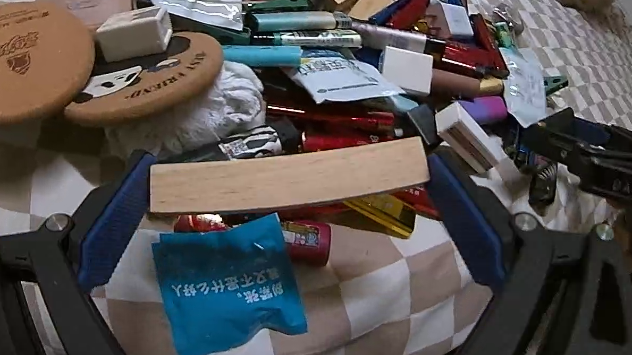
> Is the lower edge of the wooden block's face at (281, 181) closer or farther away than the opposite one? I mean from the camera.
Closer.
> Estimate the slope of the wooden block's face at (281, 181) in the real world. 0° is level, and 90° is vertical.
16 degrees.
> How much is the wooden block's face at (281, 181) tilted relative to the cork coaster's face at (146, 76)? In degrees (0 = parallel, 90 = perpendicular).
35 degrees.
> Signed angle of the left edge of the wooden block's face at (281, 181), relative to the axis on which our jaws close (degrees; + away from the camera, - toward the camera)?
0
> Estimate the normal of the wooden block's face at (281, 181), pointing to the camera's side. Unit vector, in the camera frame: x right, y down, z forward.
(0.10, -0.16, -0.98)
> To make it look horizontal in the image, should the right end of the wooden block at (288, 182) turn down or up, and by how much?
Turn it down by 7 degrees.
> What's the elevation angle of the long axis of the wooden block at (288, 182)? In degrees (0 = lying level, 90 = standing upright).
15 degrees.
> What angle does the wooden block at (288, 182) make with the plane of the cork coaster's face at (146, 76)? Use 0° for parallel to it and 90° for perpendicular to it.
2 degrees.
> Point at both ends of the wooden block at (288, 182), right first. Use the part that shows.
(426, 158) and (148, 191)
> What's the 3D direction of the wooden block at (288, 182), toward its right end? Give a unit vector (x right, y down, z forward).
(0.98, -0.13, 0.13)
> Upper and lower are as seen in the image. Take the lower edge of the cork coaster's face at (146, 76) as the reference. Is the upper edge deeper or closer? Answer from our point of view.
Deeper.
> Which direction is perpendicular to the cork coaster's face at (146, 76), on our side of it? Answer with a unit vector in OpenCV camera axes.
(-0.04, -0.68, -0.73)
